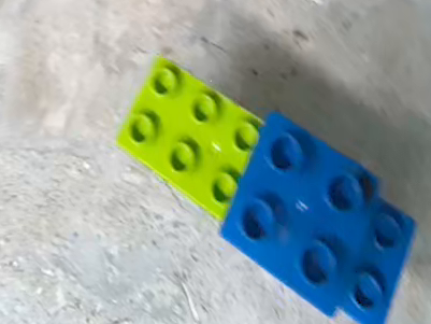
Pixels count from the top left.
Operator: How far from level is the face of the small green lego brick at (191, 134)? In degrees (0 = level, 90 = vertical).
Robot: 7°
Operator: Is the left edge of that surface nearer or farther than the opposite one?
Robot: farther
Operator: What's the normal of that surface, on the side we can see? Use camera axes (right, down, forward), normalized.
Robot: [-0.19, -0.06, -0.98]
